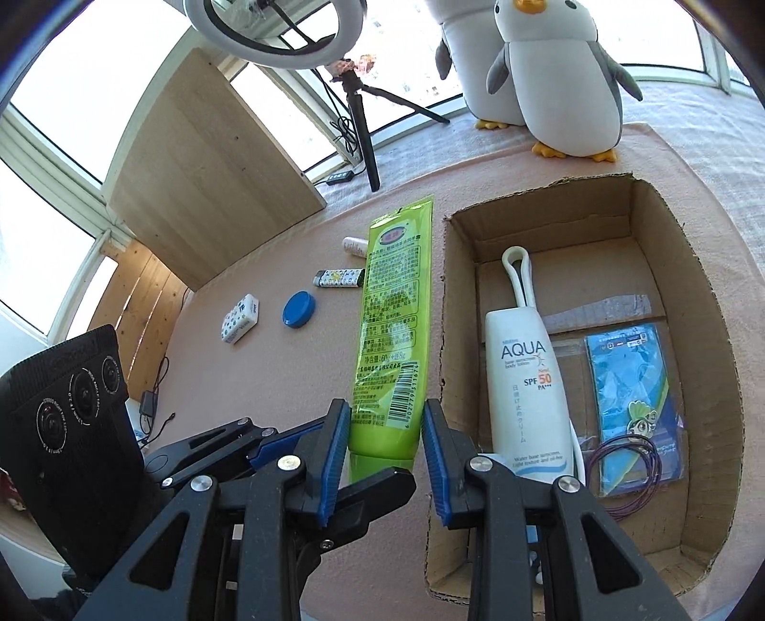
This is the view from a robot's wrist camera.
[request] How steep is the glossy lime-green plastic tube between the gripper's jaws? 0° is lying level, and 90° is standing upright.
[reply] 7°
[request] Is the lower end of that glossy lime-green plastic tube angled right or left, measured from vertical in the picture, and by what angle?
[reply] left by 4°
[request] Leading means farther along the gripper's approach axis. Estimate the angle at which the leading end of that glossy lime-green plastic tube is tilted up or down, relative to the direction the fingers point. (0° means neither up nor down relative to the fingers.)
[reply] up by 56°
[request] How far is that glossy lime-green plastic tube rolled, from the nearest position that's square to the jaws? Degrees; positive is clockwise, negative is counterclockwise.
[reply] 5
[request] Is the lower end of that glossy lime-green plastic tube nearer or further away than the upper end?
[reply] nearer
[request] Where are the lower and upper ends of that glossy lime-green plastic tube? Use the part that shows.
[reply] (382, 487) and (402, 194)
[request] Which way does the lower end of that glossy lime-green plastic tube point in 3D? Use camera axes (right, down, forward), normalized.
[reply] [-0.07, 0.91, -0.40]
